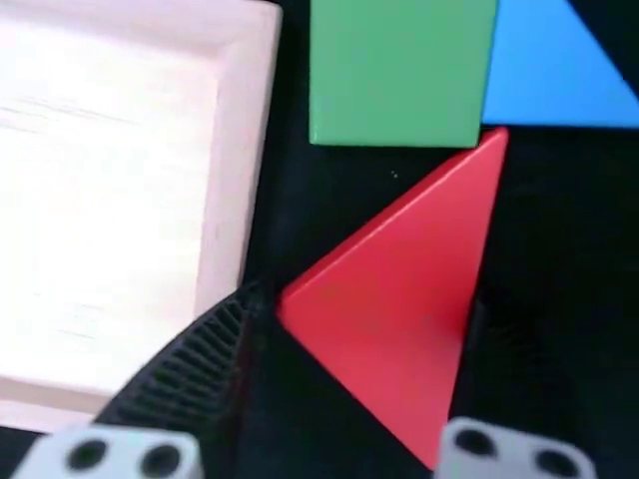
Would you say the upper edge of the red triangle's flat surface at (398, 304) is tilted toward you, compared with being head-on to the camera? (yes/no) Yes.
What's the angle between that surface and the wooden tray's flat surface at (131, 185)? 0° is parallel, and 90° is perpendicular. 2 degrees.
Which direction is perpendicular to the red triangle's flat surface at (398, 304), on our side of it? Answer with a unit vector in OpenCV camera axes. x=-0.02, y=0.34, z=-0.94
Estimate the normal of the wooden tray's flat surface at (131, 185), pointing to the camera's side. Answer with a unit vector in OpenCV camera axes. x=-0.05, y=0.36, z=-0.93
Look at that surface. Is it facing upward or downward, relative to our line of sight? Down.
